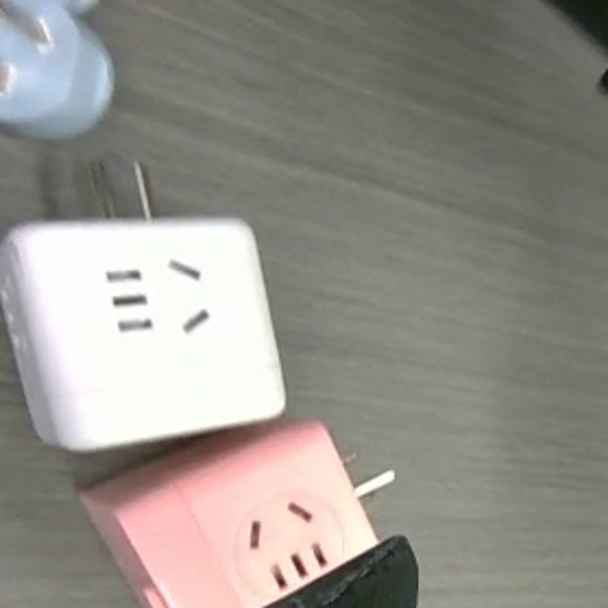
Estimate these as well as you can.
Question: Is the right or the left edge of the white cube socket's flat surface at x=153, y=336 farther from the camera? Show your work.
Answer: Normal (right, down, forward): [0.32, -0.08, -0.94]
Result: Right

